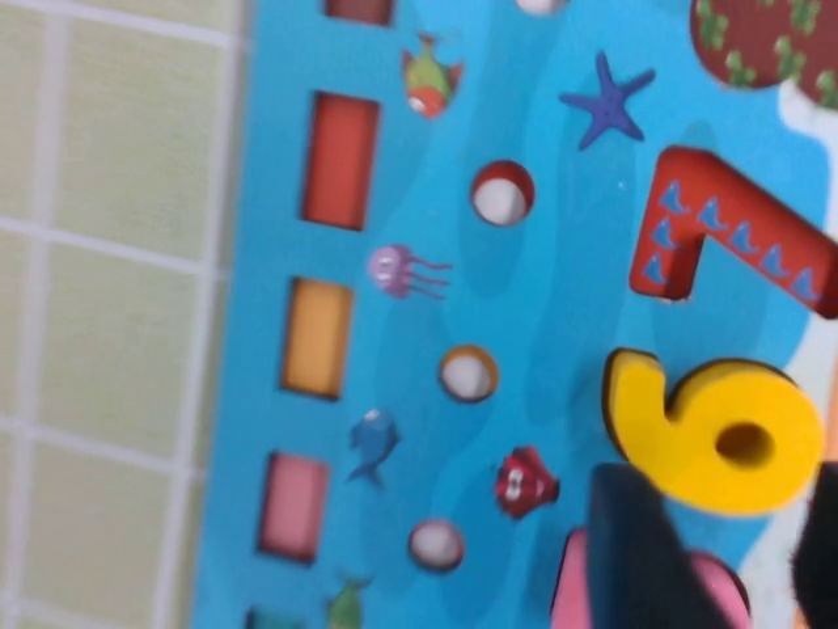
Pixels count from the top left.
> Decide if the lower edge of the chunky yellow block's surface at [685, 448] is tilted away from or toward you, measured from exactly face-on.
Away.
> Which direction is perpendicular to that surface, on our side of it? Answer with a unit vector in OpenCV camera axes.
(-0.18, 0.13, -0.97)
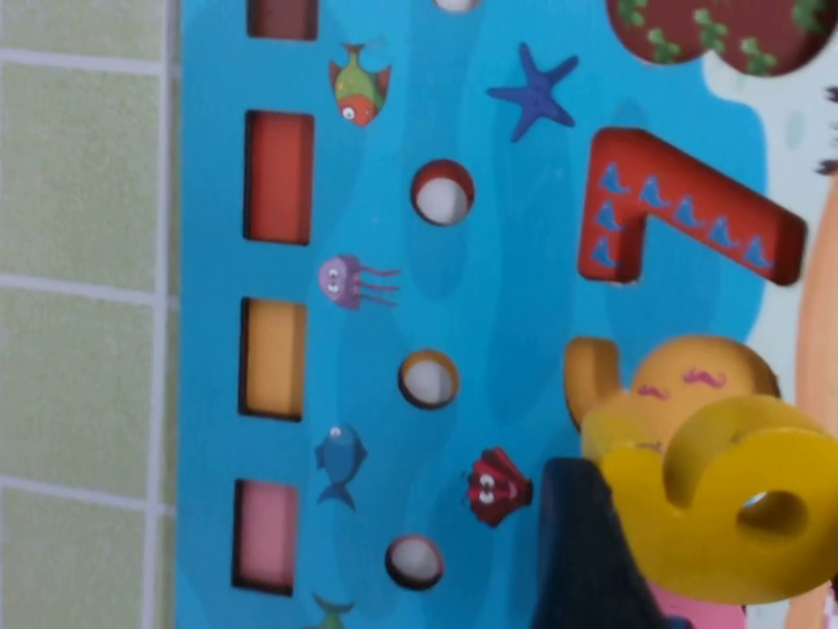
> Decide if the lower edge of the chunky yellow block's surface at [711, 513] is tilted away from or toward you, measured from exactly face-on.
Away.
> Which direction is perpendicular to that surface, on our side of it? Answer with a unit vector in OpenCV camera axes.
(-0.03, 0.25, -0.97)
